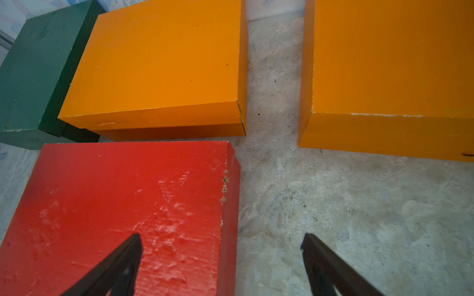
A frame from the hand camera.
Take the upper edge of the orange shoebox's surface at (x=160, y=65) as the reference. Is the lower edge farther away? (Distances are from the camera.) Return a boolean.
False
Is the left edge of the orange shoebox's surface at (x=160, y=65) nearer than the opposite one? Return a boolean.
False
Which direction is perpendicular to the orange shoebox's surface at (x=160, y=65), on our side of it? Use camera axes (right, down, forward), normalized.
x=-0.18, y=-0.35, z=-0.92
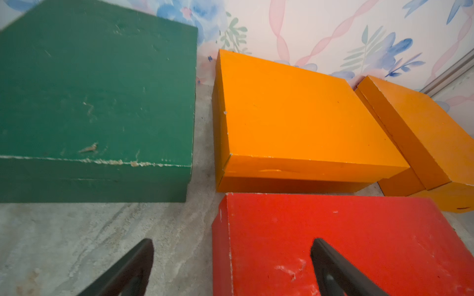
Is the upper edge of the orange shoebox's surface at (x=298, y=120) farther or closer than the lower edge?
Farther.
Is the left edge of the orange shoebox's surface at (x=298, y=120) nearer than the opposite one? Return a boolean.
True
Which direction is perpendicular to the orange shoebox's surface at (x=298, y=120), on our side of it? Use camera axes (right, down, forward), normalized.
x=0.27, y=-0.59, z=-0.76
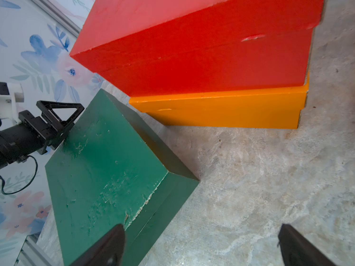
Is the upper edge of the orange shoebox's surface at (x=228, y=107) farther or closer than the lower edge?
Closer.
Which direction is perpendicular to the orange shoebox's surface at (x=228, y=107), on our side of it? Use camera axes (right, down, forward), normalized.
x=-0.25, y=0.93, z=-0.26
